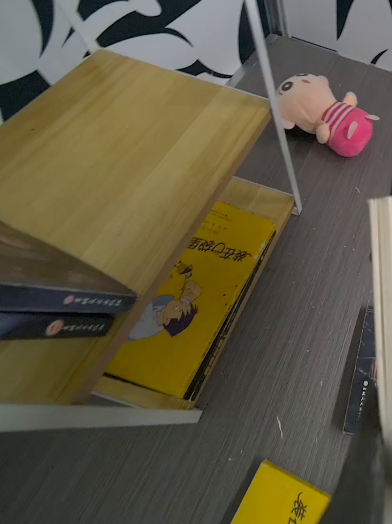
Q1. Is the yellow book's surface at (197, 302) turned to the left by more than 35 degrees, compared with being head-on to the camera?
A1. no

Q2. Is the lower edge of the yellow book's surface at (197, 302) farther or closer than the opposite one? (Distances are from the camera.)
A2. closer

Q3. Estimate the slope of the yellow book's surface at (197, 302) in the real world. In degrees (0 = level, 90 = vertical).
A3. 3 degrees

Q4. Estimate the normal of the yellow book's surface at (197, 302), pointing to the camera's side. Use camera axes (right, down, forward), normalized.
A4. (-0.31, -0.44, -0.85)

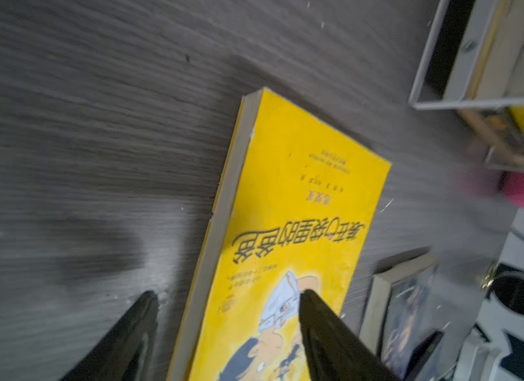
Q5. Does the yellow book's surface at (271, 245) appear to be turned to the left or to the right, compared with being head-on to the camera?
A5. right

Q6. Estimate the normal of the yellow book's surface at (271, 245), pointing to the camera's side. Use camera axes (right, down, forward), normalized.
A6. (0.62, 0.25, -0.74)

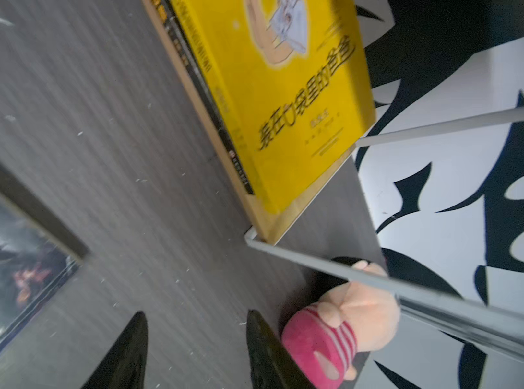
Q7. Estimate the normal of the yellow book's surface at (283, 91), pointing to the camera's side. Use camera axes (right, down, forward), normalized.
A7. (0.63, 0.12, -0.77)

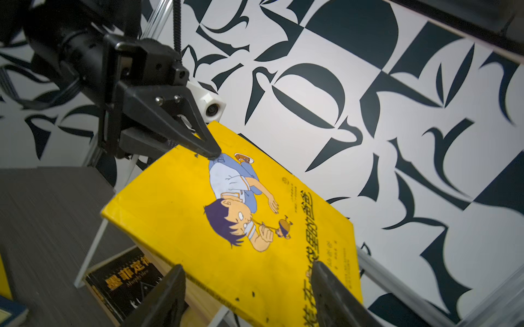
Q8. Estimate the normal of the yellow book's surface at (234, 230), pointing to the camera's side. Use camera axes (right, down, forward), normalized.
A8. (0.55, -0.60, -0.58)

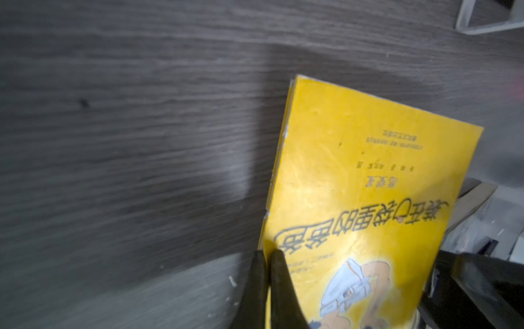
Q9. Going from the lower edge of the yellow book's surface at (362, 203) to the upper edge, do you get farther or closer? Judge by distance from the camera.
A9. closer

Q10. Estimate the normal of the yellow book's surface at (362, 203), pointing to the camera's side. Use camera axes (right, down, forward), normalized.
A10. (0.31, 0.29, -0.91)

